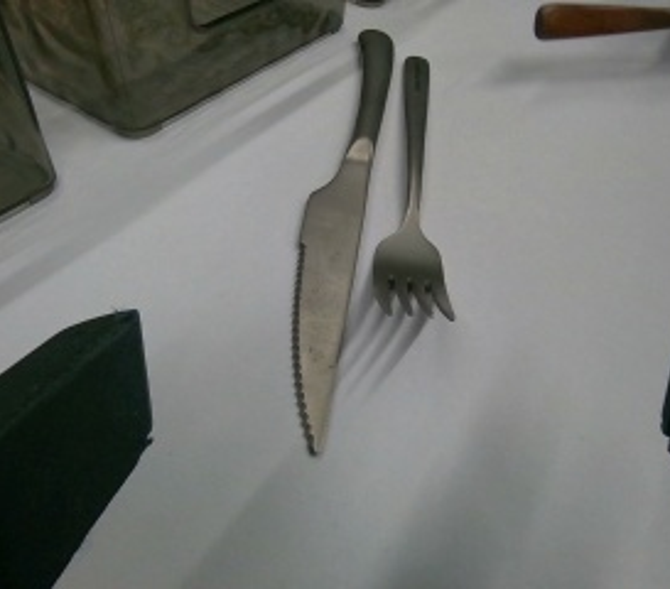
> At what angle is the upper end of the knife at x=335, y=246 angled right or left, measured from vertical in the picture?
13° right
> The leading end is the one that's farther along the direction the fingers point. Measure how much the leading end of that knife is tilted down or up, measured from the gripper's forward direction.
33° up
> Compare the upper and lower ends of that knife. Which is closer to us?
the lower end
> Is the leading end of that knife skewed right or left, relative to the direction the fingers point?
right
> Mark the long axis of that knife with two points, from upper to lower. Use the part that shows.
x=383, y=32 and x=290, y=448
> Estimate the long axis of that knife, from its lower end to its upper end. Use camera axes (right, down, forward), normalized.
[0.16, -0.77, 0.62]
